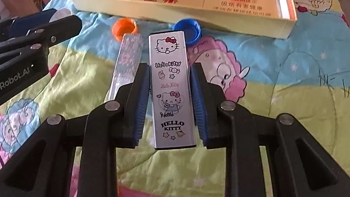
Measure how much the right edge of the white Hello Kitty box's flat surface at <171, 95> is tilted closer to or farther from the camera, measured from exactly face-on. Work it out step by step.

Normal (right, down, forward): (-0.08, -0.15, -0.99)
Result: closer to the camera by 6 degrees

